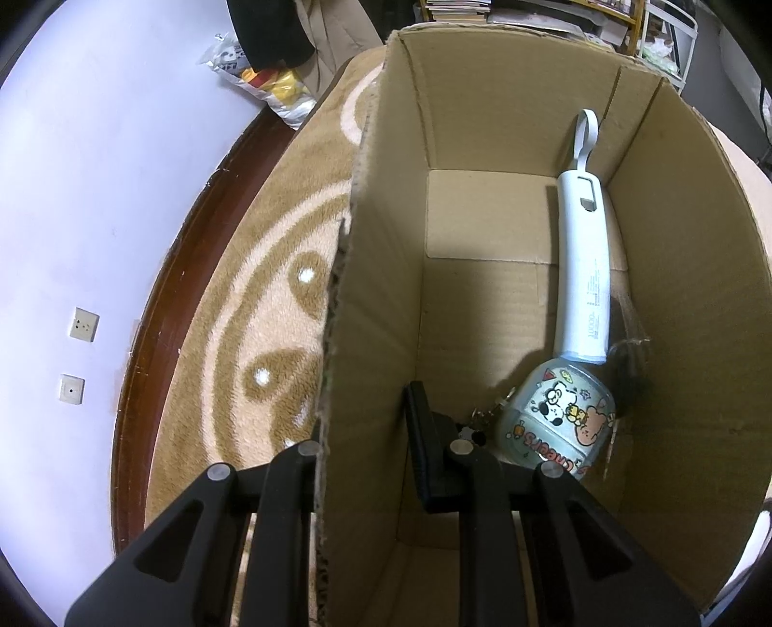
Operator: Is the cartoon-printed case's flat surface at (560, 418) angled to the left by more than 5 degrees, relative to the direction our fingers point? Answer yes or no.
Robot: Yes
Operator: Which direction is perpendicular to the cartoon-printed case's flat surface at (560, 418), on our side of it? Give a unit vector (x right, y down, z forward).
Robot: (-0.24, -0.33, -0.91)
